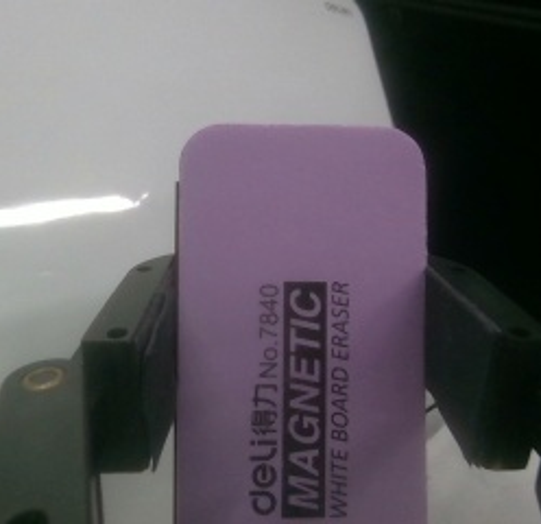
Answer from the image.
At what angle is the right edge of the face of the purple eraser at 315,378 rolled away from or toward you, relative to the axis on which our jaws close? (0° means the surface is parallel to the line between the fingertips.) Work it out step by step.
Normal (right, down, forward): x=0.08, y=-0.11, z=-0.99
Line between the fingertips: x=1.00, y=0.00, z=0.04
Result: away from me by 2 degrees
